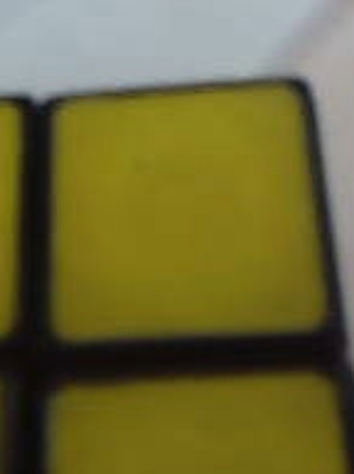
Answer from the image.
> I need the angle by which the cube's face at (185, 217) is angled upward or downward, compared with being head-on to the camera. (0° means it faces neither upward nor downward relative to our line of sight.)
25° upward
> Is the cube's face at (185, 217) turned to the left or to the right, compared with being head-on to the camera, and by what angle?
7° to the left
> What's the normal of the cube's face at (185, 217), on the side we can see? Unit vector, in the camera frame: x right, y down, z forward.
(-0.12, -0.41, -0.91)
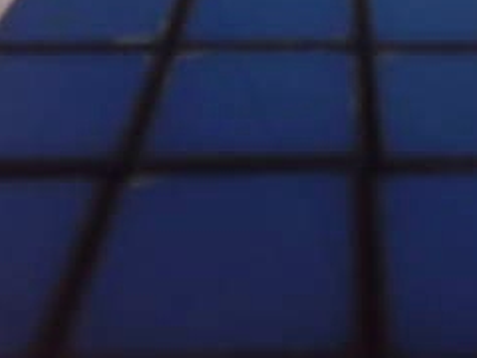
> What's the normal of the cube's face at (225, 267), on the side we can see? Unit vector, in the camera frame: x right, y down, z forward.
(-0.03, -0.77, -0.64)
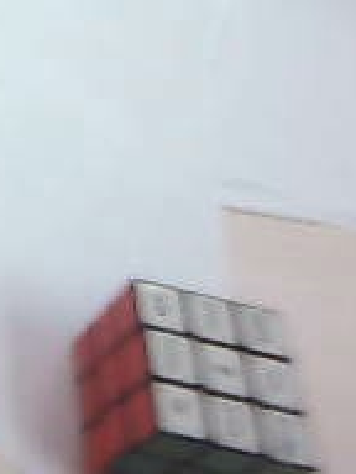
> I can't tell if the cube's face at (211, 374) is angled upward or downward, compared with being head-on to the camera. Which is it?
upward
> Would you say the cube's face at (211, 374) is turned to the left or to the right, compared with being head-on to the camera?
to the right
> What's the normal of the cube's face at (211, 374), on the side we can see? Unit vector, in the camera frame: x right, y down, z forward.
(0.47, -0.50, -0.72)
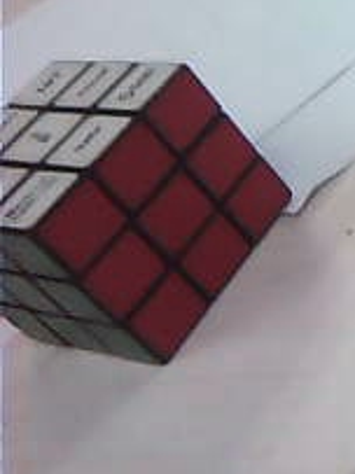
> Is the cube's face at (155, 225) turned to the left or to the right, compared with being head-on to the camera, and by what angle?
38° to the right
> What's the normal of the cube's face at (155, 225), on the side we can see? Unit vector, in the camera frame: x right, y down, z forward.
(0.63, 0.11, -0.77)
